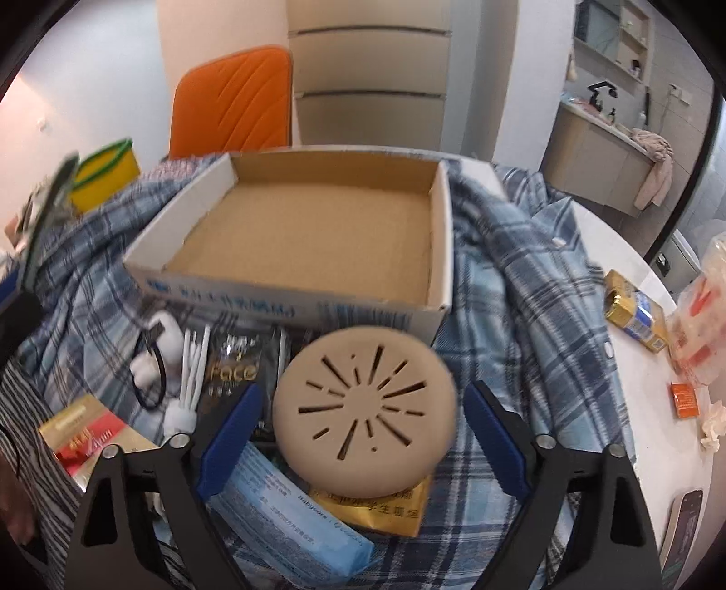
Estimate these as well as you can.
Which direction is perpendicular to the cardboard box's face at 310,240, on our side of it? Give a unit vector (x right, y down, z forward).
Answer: x=0.00, y=-0.61, z=-0.80
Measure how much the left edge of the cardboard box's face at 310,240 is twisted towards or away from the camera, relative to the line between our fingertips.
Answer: 0 deg
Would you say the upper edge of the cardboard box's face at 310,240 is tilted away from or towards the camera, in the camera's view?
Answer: away
